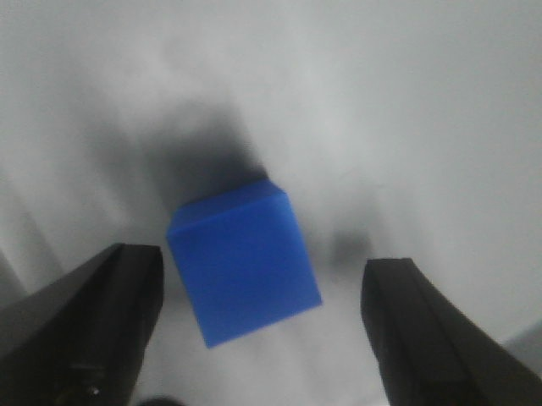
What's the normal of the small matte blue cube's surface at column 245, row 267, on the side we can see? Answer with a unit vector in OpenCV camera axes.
x=0.16, y=0.12, z=-0.98
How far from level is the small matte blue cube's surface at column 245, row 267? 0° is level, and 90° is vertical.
4 deg.
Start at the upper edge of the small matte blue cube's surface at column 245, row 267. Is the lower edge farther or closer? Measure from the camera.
Farther.
